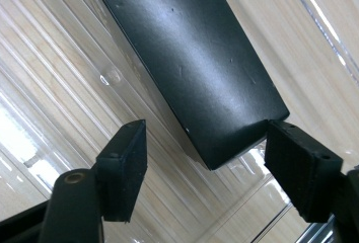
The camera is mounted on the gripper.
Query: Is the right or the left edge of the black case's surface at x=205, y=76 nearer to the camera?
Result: the left edge
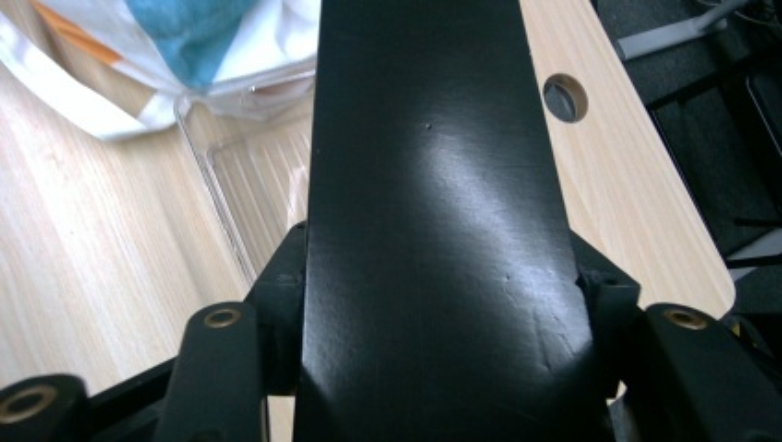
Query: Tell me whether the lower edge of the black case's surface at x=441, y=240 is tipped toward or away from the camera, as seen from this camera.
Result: toward the camera
